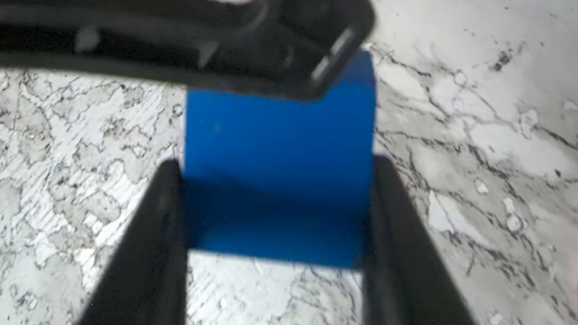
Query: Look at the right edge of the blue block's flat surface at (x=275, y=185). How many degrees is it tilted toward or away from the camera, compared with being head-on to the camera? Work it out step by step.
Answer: Normal (right, down, forward): x=-0.08, y=0.52, z=-0.85
Result: Toward by 7°.
